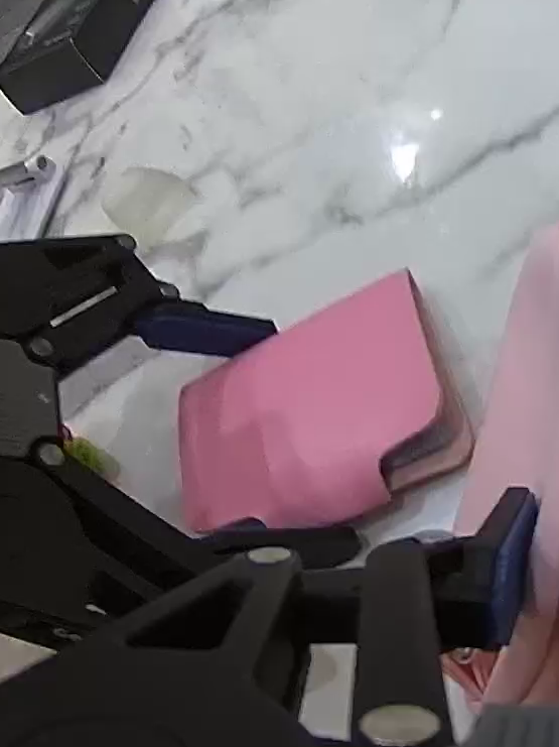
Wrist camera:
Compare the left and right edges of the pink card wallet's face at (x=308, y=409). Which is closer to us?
the right edge
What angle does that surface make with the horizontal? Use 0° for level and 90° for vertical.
2 degrees
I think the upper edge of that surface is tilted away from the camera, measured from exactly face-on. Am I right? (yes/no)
yes
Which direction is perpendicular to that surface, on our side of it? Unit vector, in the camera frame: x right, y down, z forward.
x=-0.57, y=-0.41, z=-0.71
